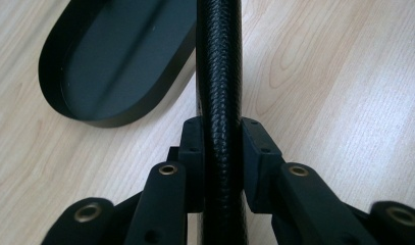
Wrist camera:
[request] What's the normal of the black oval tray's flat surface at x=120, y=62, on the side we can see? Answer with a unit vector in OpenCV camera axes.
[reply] (-0.16, -0.23, -0.96)
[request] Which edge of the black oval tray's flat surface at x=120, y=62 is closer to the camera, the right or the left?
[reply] The right edge.
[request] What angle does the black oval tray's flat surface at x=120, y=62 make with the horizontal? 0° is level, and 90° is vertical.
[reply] 1 deg.
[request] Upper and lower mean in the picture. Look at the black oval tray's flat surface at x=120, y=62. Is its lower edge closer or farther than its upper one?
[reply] Closer.
